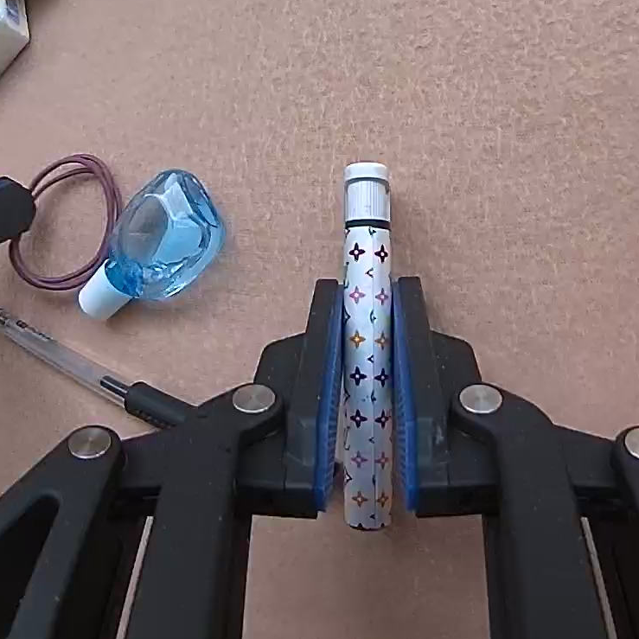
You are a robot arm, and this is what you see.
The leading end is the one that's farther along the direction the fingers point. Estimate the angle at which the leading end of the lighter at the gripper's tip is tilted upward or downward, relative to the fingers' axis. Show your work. Ends: upper (369, 162); lower (365, 531)
Axis, lower to upper (right, down, forward): (0.02, -1.00, -0.01)
Fingers: (0.08, -0.53, 0.84)
Result: Up by 58°
